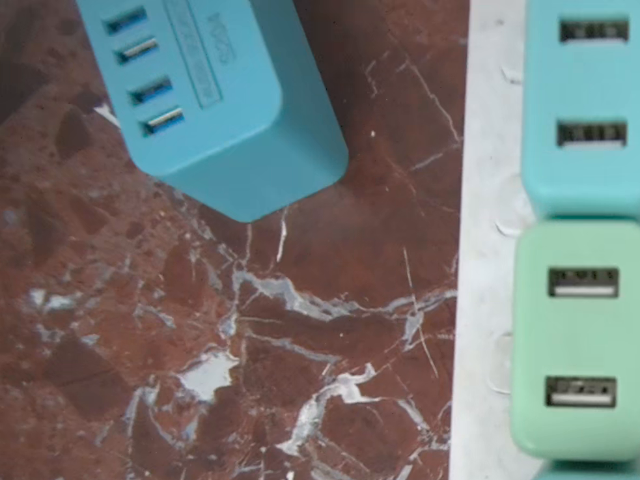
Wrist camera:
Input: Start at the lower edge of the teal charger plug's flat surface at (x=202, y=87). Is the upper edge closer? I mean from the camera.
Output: no
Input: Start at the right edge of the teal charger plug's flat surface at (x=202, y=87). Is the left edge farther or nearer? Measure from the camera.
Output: farther
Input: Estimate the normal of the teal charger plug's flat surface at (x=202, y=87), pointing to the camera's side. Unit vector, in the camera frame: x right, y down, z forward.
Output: x=-0.56, y=-0.28, z=-0.78
